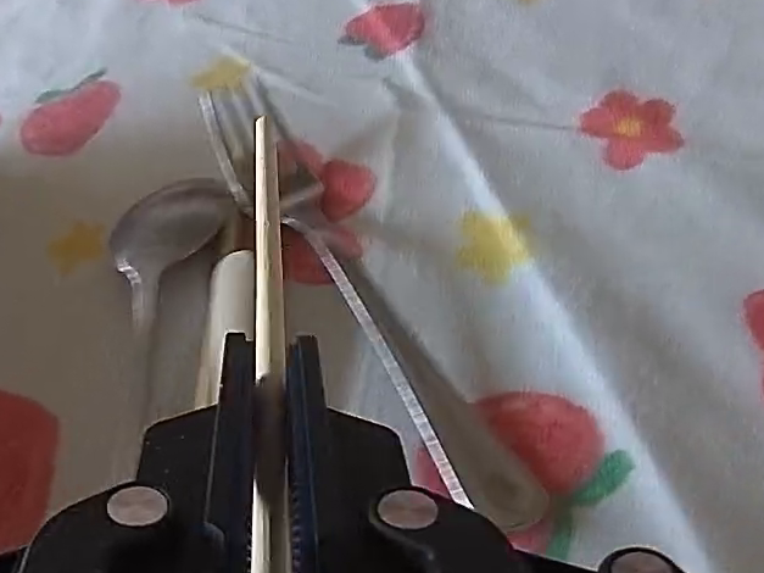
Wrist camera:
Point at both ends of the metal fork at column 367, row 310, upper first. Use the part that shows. column 206, row 89 and column 526, row 529
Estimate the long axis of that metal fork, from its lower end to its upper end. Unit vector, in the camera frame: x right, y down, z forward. [-0.51, -0.66, 0.55]
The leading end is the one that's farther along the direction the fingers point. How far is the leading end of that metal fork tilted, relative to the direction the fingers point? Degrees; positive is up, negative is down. 23
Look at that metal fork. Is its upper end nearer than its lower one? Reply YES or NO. NO
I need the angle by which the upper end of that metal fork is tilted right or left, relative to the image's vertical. 36° left
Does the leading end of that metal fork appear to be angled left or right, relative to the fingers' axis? left
